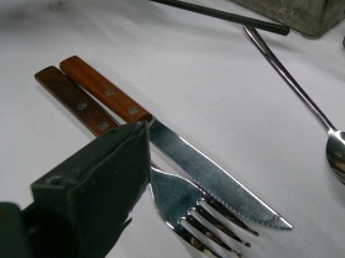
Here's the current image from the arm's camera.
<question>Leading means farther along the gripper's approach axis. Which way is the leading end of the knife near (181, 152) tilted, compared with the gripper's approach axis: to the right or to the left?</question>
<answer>left</answer>
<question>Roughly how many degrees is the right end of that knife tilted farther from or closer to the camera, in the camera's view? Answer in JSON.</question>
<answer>{"direction": "closer", "degrees": 36}</answer>
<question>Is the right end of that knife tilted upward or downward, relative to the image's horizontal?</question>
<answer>down</answer>
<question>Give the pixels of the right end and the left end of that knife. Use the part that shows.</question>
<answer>(286, 237) and (66, 57)</answer>
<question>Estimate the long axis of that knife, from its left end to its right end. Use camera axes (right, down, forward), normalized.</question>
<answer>x=0.65, y=0.53, z=-0.54</answer>
